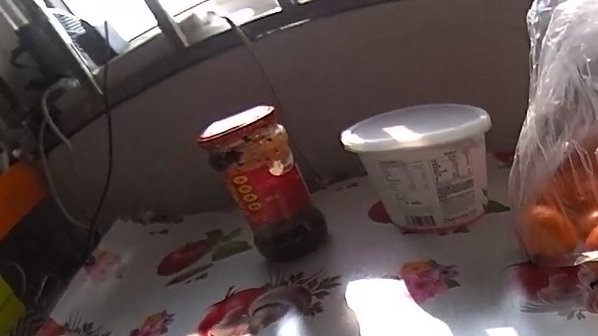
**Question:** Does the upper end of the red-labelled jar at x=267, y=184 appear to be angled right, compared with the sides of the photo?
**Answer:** Nope

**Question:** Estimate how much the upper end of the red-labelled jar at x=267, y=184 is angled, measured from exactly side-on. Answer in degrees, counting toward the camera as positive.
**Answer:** 17

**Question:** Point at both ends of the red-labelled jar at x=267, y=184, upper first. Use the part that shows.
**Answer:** x=231, y=114 and x=301, y=256

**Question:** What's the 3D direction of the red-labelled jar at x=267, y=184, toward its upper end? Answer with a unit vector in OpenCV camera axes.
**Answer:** (-0.36, -0.89, -0.28)

